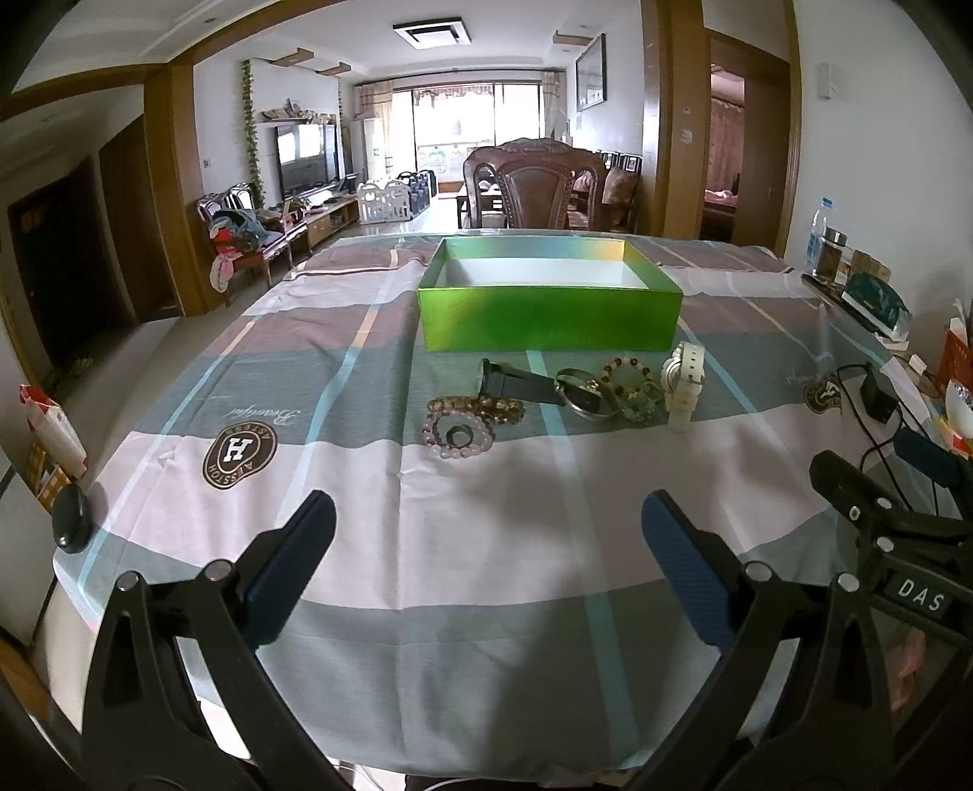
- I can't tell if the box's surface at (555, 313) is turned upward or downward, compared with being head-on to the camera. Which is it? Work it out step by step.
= Normal (right, down, forward): [-0.02, 0.64, -0.76]
Result: Downward.
